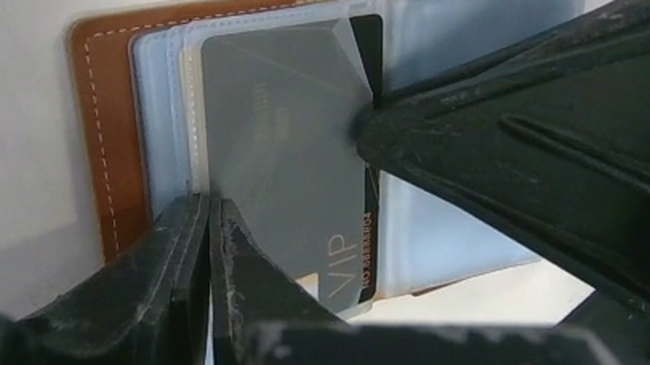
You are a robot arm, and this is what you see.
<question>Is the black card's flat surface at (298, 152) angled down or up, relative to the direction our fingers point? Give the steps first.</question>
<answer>Normal (right, down, forward): [0.61, 0.32, -0.73]
Fingers: [-0.08, -0.82, 0.56]
Result: Up</answer>
